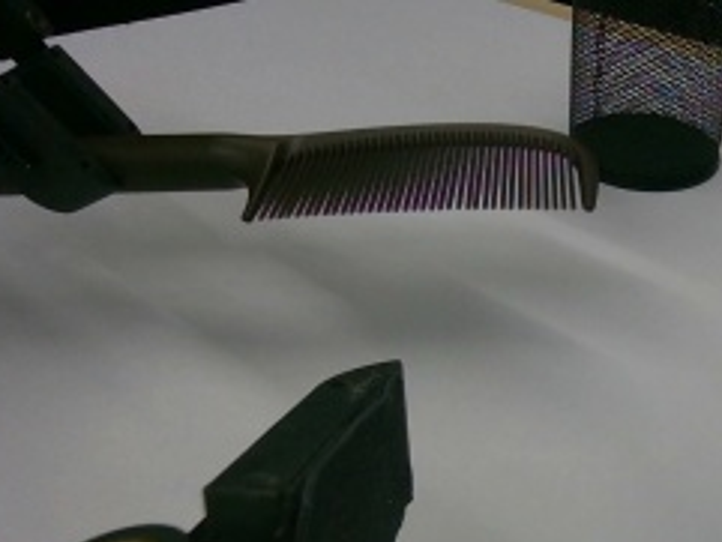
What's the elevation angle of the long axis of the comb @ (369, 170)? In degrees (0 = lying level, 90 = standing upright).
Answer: 2°
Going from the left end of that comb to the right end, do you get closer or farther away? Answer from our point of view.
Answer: Closer
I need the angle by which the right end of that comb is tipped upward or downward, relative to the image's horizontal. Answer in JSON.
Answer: {"direction": "down", "degrees": 1}
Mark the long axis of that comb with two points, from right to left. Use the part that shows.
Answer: (597, 173) and (87, 166)
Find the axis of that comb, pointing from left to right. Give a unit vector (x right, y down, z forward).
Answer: [0.95, -0.01, -0.30]
